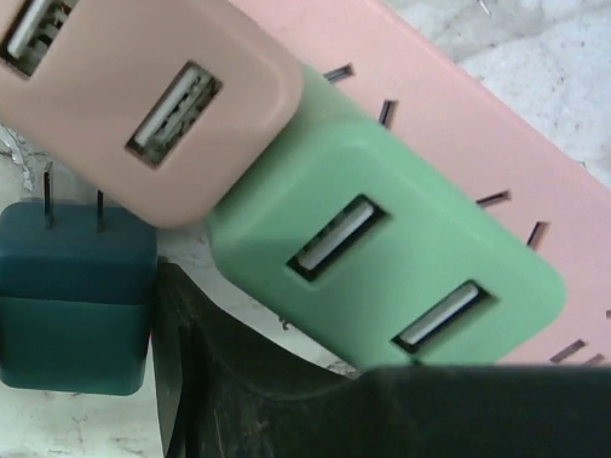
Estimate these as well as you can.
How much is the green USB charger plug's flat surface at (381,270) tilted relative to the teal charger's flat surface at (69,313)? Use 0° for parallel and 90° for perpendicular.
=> 6°
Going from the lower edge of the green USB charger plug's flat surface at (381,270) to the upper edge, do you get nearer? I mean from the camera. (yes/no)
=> yes
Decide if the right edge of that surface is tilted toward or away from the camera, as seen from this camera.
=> away
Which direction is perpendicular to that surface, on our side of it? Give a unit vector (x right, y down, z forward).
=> [0.21, 0.41, -0.89]
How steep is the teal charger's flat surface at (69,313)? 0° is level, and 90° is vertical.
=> 4°
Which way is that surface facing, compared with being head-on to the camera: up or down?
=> down
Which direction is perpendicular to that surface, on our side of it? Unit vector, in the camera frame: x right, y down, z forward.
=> [0.28, 0.46, -0.84]
